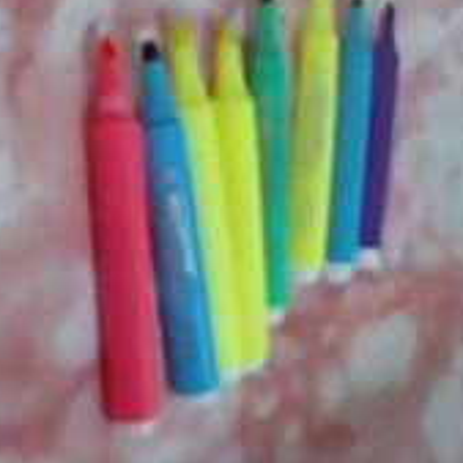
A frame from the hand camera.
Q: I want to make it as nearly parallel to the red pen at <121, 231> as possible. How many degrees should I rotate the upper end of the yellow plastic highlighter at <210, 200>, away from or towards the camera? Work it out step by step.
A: Ends: upper <180, 25>; lower <235, 375>
Axis, lower to upper (right, down, forward): [-0.16, -0.96, -0.24]
Other ends: upper <105, 39>; lower <133, 421>
Other axis, lower to upper: [-0.07, -0.98, -0.21]
Result: turn it 2° away from the camera
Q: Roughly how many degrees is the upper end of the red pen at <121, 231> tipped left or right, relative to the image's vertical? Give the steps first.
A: Ends: upper <105, 39>; lower <133, 421>
Result: 4° left
